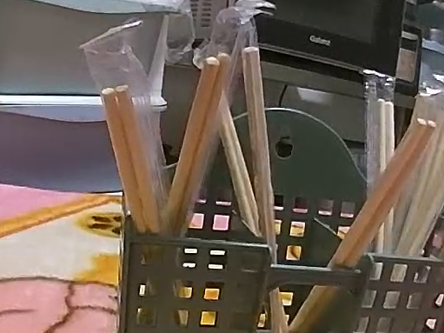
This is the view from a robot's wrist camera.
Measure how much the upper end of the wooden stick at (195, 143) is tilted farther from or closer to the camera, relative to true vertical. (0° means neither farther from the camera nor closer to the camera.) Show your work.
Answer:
Ends: upper (217, 53); lower (173, 233)
Axis, lower to upper (right, down, forward): (0.24, -0.85, -0.46)
Up: (0.14, -0.97, -0.18)
Result: 18 deg closer
